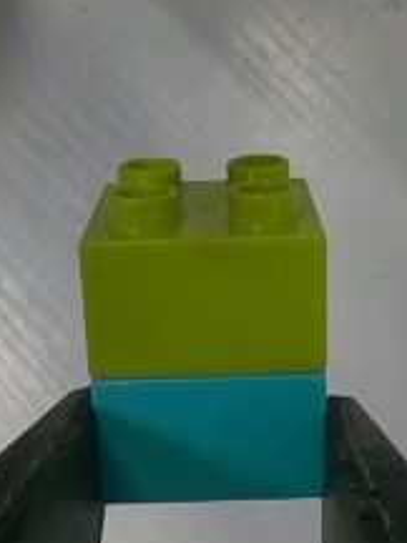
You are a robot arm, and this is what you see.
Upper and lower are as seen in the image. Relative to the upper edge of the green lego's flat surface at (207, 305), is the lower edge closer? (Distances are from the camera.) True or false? false
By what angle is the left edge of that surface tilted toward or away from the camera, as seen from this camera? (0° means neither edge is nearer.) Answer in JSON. {"direction": "away", "degrees": 1}
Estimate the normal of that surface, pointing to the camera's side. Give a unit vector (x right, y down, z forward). (-0.03, 0.27, -0.96)
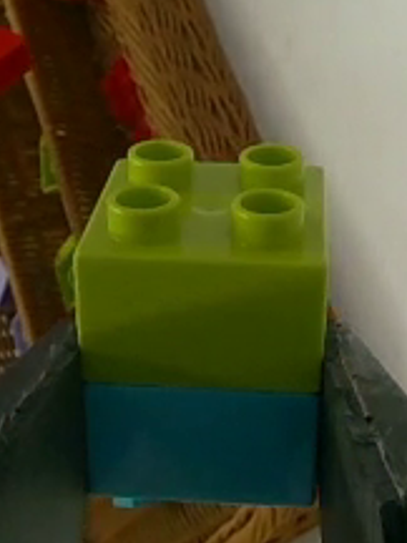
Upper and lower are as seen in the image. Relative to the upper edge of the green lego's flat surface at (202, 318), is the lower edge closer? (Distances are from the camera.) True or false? false
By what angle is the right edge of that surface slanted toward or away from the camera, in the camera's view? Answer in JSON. {"direction": "toward", "degrees": 8}
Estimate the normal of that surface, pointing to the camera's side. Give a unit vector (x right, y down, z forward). (-0.12, 0.39, -0.91)
